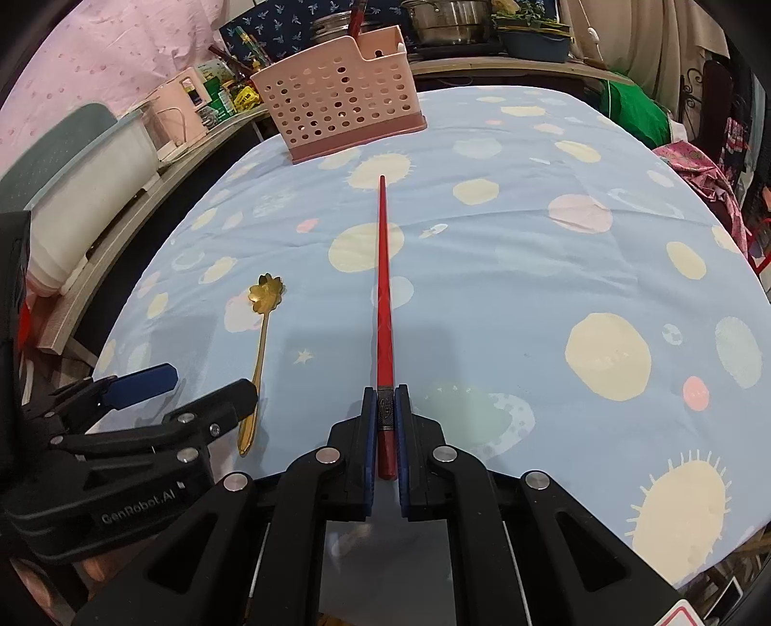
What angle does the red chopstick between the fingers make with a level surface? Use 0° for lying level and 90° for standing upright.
3 degrees
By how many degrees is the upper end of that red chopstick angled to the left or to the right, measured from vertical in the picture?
1 degree to the left
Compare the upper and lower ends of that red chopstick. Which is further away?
the upper end
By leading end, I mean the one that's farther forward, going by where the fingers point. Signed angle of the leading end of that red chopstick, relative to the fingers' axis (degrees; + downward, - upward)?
-36
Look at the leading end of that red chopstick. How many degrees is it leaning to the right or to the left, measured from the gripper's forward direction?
2 degrees to the left
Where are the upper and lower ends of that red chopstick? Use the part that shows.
(381,175) and (388,479)
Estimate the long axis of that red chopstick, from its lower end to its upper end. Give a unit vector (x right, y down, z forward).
[-0.02, -0.76, 0.65]
